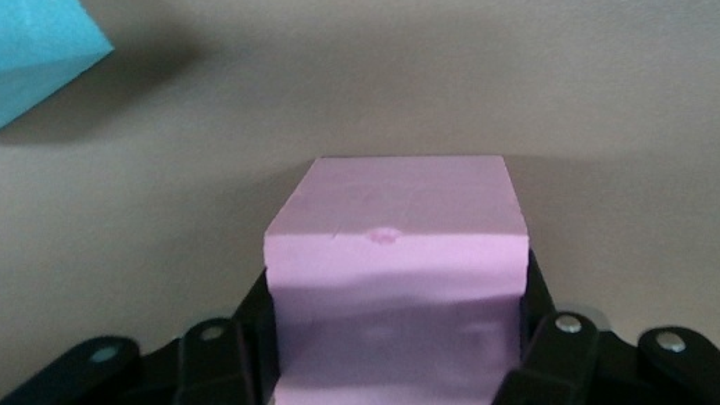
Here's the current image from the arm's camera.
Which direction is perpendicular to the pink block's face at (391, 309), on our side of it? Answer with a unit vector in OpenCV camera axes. [-0.14, 0.40, -0.91]
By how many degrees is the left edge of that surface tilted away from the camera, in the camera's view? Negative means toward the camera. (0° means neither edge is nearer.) 6
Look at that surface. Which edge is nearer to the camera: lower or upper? the upper edge
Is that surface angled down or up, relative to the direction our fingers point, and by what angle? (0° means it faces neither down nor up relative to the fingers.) 3° down
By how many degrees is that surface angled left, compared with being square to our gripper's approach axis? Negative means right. 1
